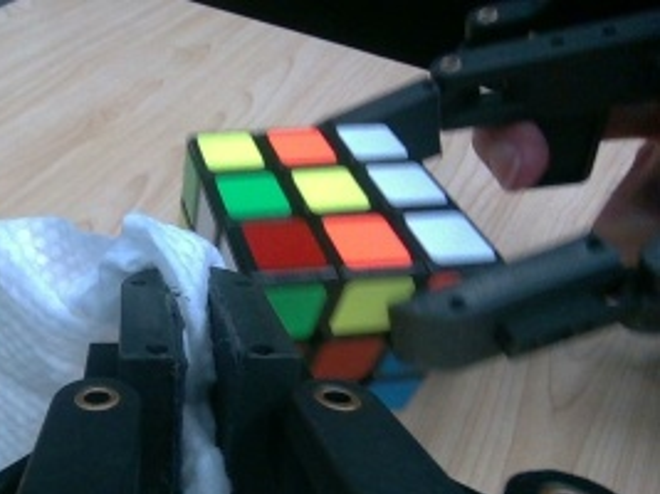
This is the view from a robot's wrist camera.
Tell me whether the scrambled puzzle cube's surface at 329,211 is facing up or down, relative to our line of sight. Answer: Up.
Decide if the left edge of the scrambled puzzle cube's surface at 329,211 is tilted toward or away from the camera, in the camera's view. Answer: Toward.
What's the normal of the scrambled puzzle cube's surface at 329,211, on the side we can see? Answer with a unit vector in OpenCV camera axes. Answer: [0.24, -0.73, -0.64]
